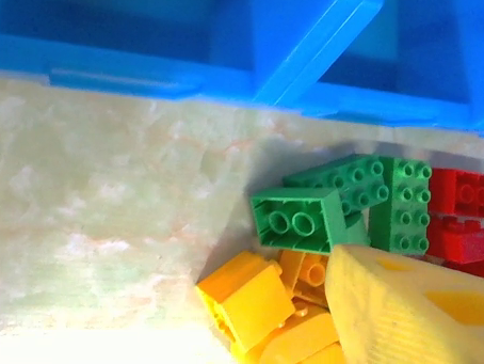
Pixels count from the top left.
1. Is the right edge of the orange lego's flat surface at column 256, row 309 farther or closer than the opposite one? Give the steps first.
Normal (right, down, forward): (0.50, 0.06, -0.86)
Result: farther
